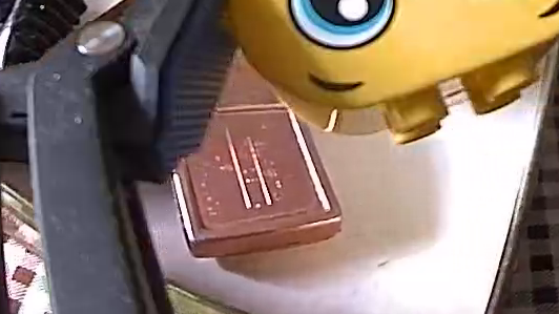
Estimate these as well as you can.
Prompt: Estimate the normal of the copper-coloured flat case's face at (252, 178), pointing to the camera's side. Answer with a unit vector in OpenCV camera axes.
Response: (0.02, -0.46, -0.89)

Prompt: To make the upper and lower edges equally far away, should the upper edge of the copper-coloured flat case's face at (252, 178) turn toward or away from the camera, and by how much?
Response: Turn it toward the camera by 26°

